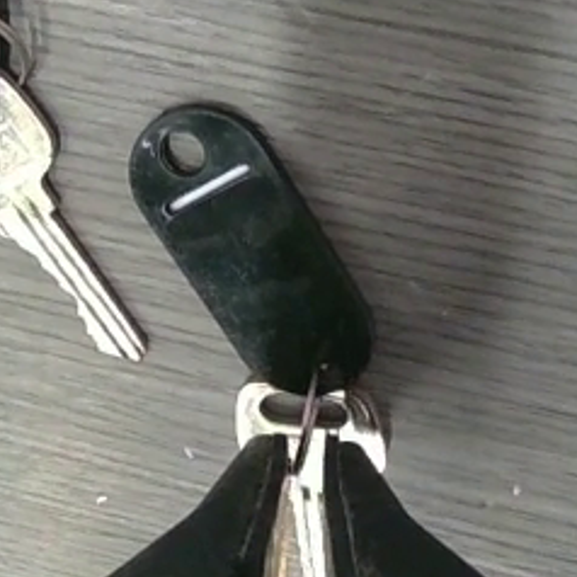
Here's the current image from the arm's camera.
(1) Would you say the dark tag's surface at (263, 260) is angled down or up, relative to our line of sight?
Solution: Down
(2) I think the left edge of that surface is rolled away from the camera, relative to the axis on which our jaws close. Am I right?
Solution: Yes
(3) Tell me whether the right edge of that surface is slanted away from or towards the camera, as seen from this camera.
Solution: Towards
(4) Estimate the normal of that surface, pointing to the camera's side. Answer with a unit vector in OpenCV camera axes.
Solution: [-0.18, 0.45, -0.88]
